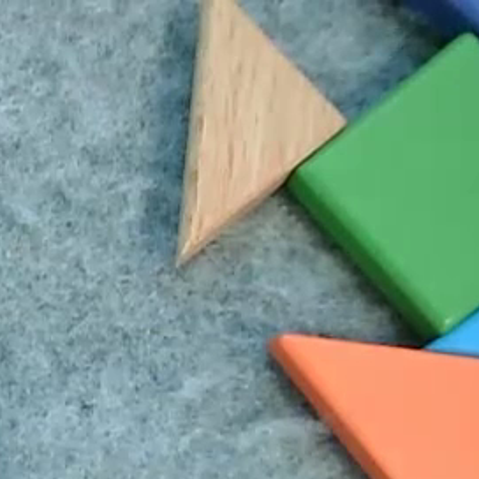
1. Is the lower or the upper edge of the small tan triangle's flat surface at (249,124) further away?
Upper
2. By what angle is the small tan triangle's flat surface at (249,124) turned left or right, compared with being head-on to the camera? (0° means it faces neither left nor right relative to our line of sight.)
11 degrees right
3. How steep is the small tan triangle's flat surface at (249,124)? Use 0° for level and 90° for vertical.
1 degree
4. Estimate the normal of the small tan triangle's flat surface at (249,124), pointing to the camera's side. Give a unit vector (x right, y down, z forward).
(0.17, -0.33, -0.93)
